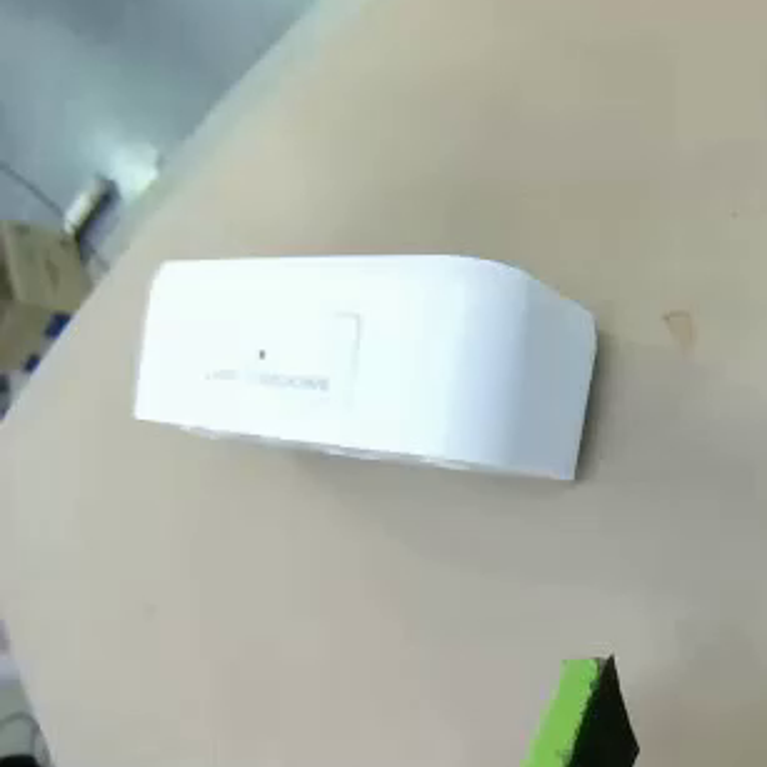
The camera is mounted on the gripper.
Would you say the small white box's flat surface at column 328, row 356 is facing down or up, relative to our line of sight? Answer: up
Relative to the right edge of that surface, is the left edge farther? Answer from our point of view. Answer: yes
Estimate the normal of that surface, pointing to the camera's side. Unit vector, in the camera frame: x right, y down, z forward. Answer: [-0.59, -0.11, -0.80]
